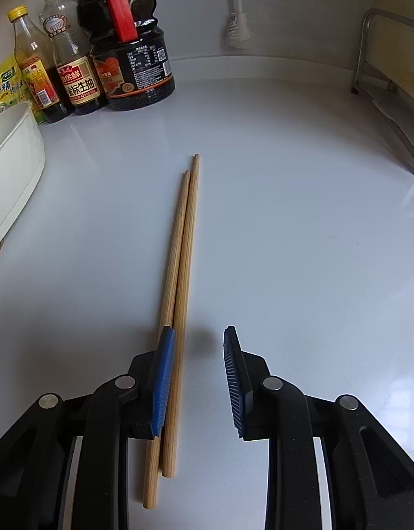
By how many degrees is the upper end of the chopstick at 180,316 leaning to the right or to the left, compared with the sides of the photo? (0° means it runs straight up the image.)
right by 5 degrees
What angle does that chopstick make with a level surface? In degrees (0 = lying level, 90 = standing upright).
1 degree
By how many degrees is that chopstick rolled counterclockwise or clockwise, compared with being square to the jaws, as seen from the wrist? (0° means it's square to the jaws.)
CW by 4 degrees
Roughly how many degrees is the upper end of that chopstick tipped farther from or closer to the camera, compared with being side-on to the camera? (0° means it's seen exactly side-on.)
farther by 25 degrees
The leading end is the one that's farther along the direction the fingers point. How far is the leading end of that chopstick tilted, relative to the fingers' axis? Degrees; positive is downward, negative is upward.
-50
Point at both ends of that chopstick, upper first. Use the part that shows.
197,154 and 169,477
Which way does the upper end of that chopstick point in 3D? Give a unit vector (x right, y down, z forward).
(0.05, -0.88, 0.47)
